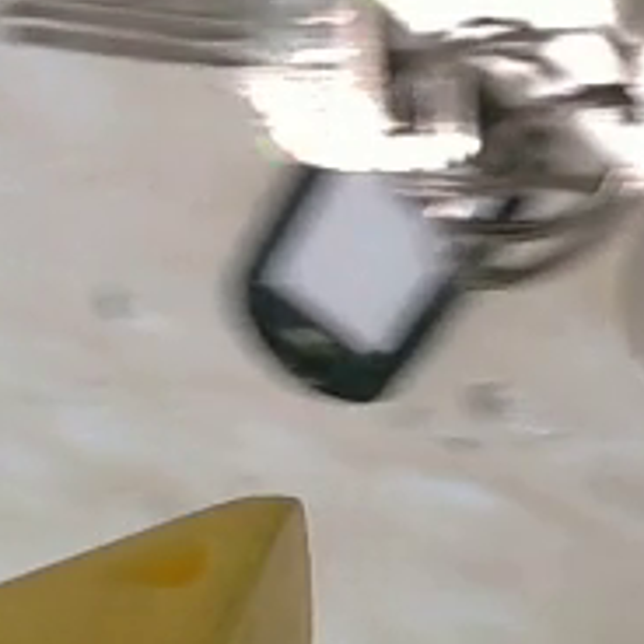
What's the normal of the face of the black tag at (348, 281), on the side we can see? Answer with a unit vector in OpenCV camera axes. (-0.45, 0.60, -0.66)
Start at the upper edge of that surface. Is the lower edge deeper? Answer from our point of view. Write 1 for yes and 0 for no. 1
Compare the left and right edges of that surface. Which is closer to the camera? The right edge
